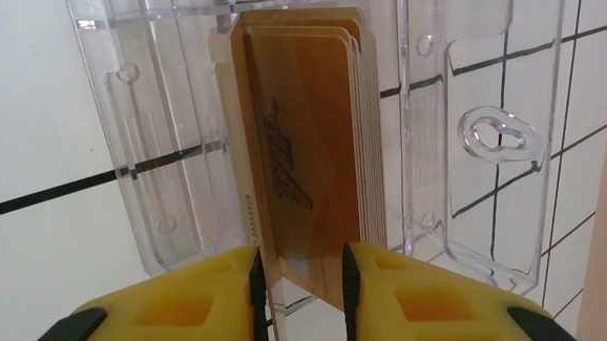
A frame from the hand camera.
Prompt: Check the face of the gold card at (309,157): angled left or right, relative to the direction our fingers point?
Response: Left

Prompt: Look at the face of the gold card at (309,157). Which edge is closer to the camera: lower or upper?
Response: The upper edge

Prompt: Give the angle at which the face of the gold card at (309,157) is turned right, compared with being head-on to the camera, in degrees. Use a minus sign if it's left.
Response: -39

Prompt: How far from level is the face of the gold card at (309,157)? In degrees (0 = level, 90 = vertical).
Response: 72 deg

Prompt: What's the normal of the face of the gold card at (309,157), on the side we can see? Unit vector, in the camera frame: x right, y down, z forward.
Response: [-0.60, 0.41, -0.69]

